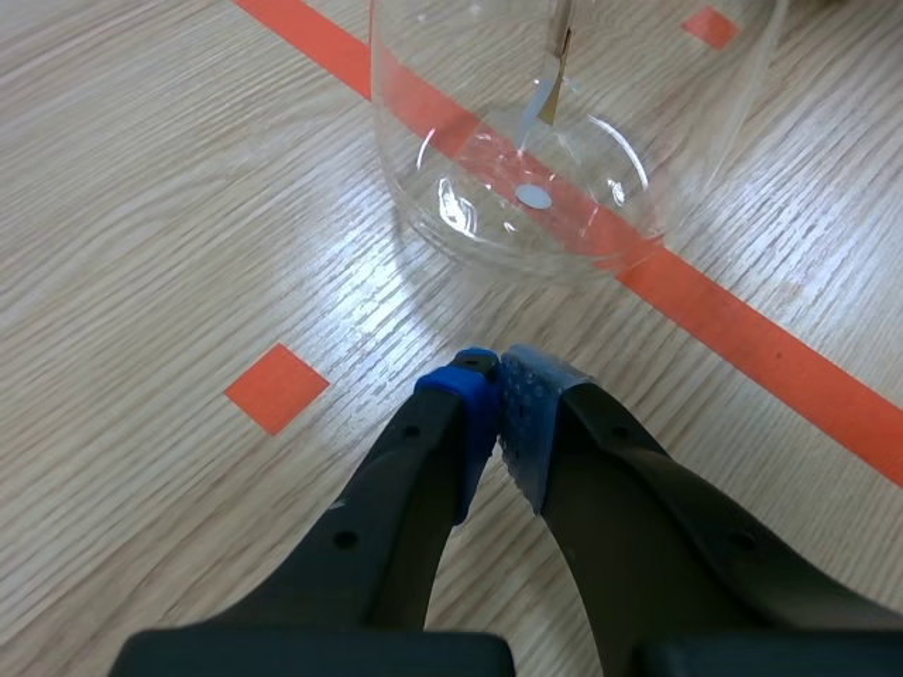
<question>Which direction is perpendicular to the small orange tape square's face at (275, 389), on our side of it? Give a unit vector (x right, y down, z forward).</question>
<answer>[0.00, -0.47, -0.88]</answer>
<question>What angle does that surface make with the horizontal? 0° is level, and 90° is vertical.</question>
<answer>0 degrees</answer>
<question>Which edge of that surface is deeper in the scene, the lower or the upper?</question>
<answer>Upper</answer>
